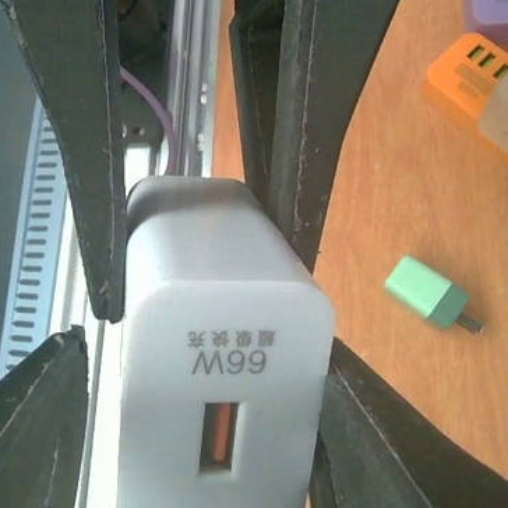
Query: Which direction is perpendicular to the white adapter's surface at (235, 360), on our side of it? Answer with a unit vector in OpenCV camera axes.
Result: [0.20, 0.39, -0.90]
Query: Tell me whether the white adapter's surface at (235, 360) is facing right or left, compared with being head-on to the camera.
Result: right
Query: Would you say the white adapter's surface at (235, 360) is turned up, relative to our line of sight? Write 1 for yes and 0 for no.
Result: 0
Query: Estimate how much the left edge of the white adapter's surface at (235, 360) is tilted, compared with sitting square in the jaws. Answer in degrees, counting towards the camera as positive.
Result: 6
